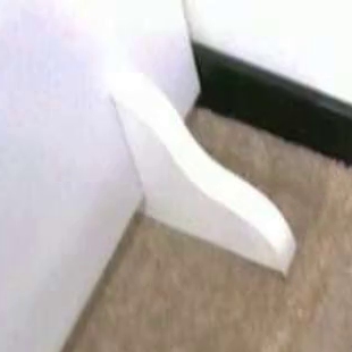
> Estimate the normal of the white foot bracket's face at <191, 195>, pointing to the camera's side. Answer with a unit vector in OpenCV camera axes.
x=-0.50, y=0.64, z=-0.59
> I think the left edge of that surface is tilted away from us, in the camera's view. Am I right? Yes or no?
yes
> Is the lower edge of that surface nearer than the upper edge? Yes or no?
no
